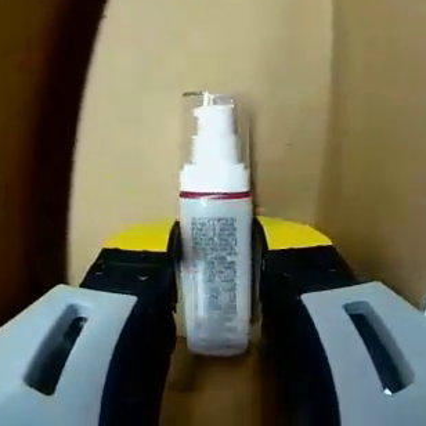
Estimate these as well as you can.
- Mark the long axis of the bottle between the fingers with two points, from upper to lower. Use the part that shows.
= (x=214, y=93) and (x=218, y=355)
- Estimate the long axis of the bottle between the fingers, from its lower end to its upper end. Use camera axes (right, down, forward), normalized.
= [-0.01, -1.00, 0.00]
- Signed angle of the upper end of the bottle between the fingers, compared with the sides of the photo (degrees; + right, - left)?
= -1
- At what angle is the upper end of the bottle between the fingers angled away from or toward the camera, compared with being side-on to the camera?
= 4° toward the camera
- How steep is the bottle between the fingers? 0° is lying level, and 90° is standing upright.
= 14°
